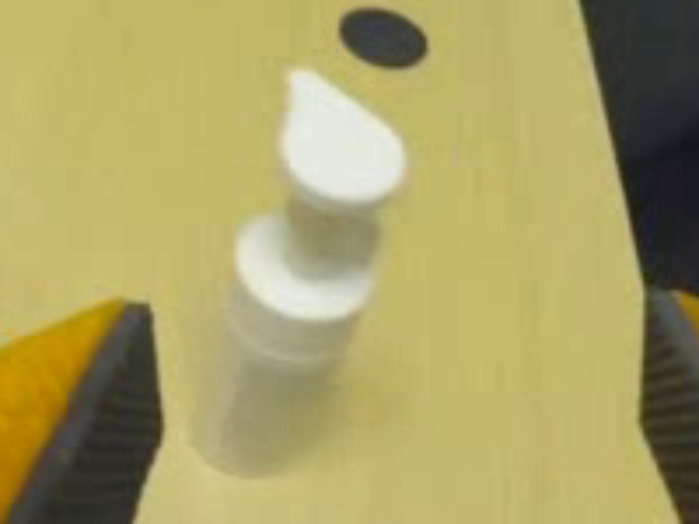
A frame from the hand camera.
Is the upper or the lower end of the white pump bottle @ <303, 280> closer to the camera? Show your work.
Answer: Ends: upper <357, 81>; lower <249, 477>
Axis, lower to upper (right, down, forward): (0.19, -0.70, -0.69)
Result: The upper end
